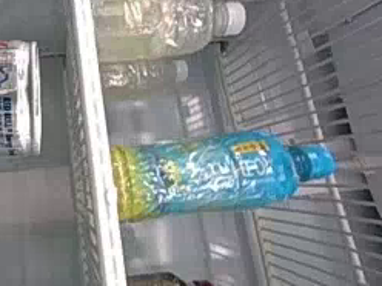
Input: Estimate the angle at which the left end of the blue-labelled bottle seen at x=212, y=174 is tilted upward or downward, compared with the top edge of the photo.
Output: down by 6 degrees
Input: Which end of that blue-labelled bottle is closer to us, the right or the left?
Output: left
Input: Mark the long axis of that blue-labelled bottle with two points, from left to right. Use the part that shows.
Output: x=114, y=184 and x=334, y=161
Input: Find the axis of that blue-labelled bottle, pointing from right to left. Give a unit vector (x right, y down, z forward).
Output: [-0.91, 0.11, -0.40]
